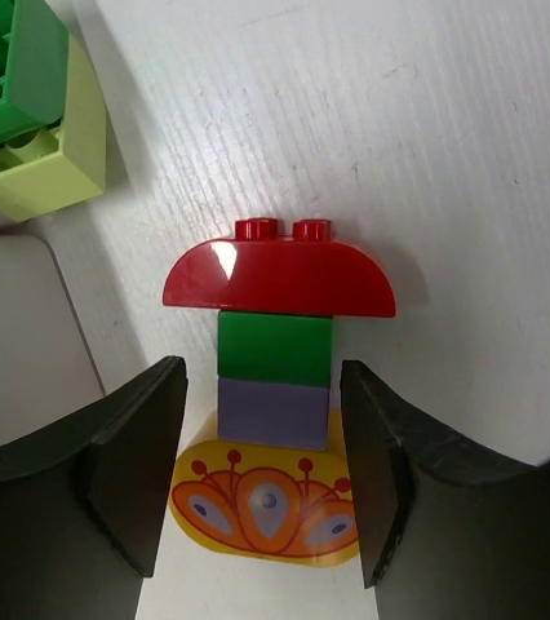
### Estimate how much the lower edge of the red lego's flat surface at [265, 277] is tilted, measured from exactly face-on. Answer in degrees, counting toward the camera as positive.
-6

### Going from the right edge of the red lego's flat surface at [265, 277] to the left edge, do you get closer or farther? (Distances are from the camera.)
farther

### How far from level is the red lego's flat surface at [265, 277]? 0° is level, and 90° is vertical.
3°

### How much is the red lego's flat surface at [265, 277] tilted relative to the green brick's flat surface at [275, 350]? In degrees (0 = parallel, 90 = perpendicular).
2°

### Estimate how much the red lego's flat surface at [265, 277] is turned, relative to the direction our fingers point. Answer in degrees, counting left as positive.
10

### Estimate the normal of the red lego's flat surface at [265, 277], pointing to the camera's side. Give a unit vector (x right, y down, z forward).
[-0.15, 0.16, -0.97]

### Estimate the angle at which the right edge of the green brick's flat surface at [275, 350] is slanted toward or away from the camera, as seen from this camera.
10° toward

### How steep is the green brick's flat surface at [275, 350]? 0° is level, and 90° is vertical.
5°

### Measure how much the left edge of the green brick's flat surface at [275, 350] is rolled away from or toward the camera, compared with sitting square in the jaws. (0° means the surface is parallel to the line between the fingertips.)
9° away

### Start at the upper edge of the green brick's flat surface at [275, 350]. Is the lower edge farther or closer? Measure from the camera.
farther

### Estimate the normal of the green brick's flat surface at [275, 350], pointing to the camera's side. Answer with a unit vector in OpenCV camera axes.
[-0.17, 0.12, -0.98]

